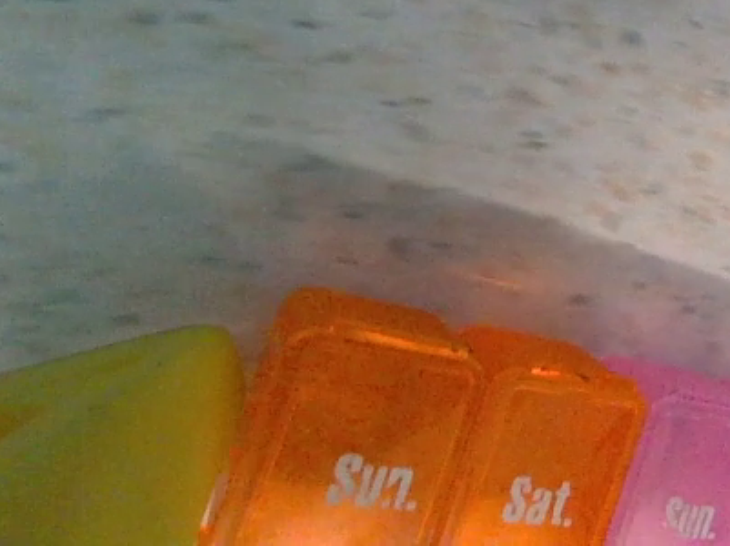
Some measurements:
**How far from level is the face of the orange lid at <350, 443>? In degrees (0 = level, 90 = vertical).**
3°

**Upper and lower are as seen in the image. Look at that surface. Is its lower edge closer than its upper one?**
No

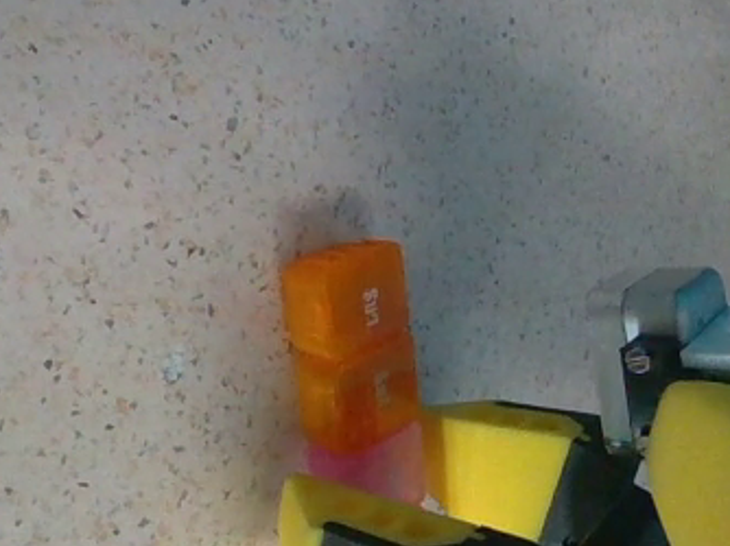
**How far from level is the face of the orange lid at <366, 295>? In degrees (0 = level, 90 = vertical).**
1°

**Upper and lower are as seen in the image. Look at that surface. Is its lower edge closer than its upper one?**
No

